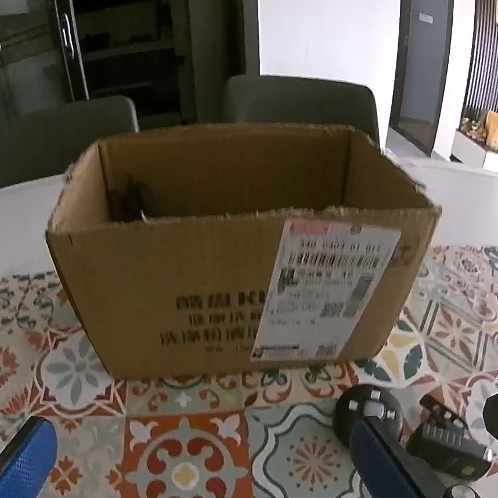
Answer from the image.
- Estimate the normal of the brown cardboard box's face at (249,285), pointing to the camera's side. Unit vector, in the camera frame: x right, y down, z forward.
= (0.13, 0.62, -0.78)
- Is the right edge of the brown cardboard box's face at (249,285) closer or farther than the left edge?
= farther
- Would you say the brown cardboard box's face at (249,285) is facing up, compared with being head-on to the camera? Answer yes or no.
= no
